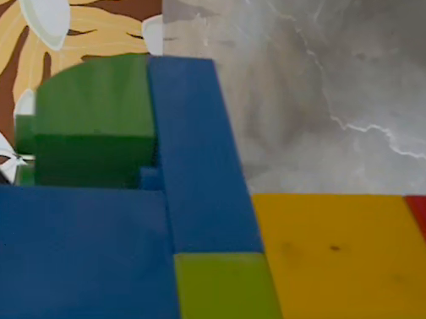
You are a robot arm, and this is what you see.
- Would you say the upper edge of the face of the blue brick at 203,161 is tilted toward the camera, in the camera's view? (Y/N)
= N
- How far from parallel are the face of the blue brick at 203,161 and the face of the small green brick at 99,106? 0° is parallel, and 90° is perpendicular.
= 2°
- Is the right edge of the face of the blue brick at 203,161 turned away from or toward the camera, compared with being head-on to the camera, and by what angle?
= away from the camera by 11°
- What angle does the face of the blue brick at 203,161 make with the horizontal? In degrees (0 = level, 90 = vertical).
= 87°
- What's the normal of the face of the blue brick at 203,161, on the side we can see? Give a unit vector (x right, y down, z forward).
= [0.14, -0.73, -0.67]
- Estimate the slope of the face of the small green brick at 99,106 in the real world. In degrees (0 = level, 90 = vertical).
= 87°
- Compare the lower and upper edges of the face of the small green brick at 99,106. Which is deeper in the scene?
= the upper edge
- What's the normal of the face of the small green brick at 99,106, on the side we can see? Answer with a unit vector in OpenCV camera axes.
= [0.14, -0.71, -0.69]
